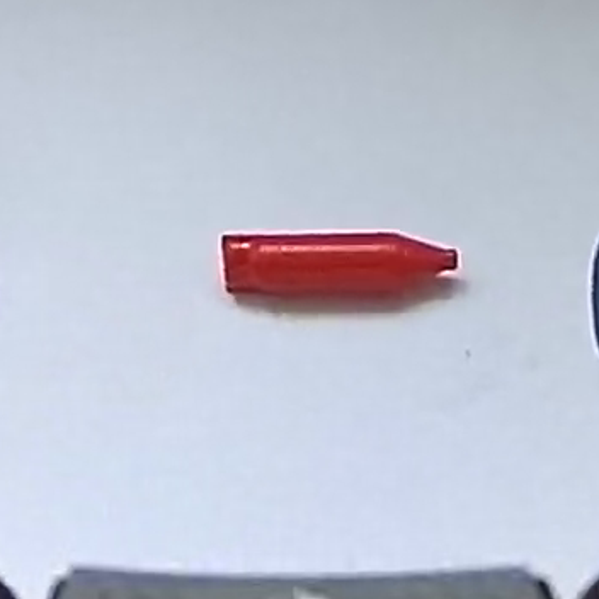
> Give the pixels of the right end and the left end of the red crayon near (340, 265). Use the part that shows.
(458, 263) and (221, 266)
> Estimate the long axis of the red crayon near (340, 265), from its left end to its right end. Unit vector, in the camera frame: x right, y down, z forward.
[0.99, 0.00, -0.10]
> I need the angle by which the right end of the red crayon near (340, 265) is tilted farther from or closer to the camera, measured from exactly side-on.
closer to the camera by 4°
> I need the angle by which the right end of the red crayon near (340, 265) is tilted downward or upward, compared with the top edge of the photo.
upward by 1°
